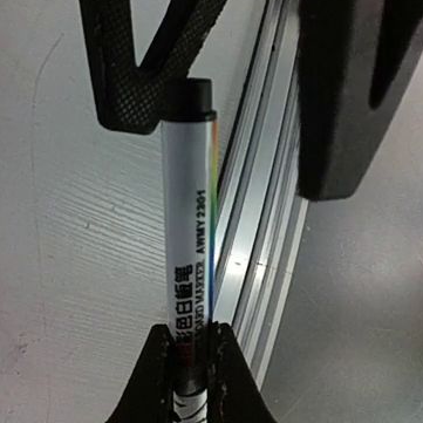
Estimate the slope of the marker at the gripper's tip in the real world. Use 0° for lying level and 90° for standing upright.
23 degrees
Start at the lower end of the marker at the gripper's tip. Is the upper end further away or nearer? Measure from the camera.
nearer
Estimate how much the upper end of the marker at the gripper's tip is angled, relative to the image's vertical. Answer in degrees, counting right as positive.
0
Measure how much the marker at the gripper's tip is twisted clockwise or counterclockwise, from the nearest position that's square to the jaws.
clockwise by 1 degree
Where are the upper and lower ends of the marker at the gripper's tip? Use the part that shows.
(x=191, y=79) and (x=189, y=422)
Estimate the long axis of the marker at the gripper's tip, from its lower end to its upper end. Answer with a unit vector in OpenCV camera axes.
x=0.02, y=-0.93, z=-0.37
